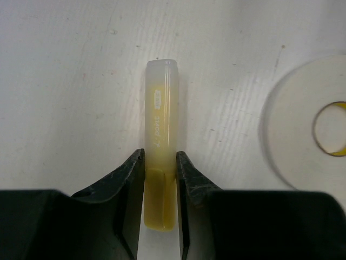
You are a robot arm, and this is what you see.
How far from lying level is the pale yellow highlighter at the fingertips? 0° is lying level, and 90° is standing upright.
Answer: 4 degrees.
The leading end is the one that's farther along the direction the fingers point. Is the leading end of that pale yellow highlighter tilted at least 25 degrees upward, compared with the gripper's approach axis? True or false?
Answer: True.
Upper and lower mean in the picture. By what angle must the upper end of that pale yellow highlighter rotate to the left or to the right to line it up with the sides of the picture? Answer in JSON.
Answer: {"turn": "left", "degrees": 1}
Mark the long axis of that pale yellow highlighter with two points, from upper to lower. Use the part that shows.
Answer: (x=161, y=59) and (x=158, y=231)
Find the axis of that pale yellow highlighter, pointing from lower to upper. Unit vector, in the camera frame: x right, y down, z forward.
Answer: [0.02, -1.00, 0.05]
